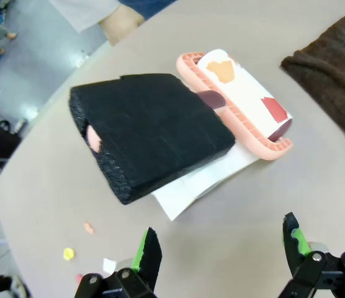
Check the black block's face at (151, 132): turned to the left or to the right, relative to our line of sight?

Right

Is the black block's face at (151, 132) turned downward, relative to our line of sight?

No

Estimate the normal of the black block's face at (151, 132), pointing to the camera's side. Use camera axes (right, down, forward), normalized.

[0.36, -0.54, -0.76]

